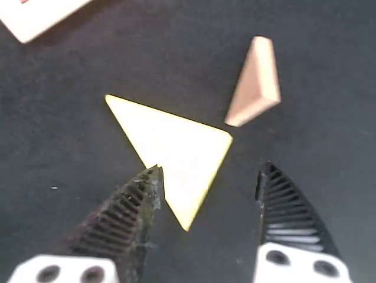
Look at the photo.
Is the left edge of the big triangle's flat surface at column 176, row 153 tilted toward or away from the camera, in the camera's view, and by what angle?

15° toward the camera

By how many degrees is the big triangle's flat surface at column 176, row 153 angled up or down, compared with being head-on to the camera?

29° down

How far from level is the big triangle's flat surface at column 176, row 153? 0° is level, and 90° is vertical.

0°

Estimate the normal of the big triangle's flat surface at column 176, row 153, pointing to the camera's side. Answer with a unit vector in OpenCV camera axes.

x=0.26, y=0.43, z=-0.86

